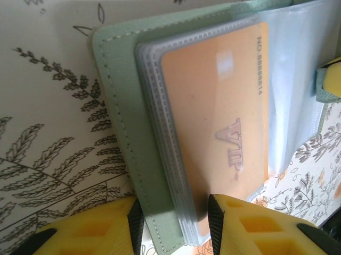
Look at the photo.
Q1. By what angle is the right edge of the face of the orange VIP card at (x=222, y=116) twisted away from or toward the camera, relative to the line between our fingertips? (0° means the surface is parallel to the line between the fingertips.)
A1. 33 deg away from the camera.

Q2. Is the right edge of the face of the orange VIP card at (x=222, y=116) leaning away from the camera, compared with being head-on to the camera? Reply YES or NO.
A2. YES

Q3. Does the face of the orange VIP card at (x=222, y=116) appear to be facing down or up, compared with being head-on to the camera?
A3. Down.

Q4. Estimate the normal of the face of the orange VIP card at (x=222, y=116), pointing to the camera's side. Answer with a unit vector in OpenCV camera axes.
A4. [0.54, 0.27, -0.80]

